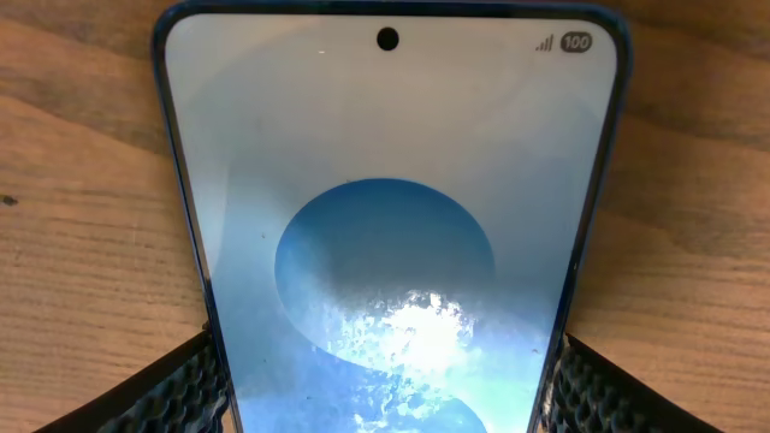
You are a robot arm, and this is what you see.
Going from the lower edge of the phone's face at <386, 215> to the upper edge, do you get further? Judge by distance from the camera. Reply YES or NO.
NO
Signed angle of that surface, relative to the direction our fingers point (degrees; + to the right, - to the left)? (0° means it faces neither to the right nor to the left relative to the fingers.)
-2
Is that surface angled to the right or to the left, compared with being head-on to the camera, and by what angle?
to the left by 3°
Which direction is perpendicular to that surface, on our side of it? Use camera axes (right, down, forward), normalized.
(-0.05, 0.39, -0.92)
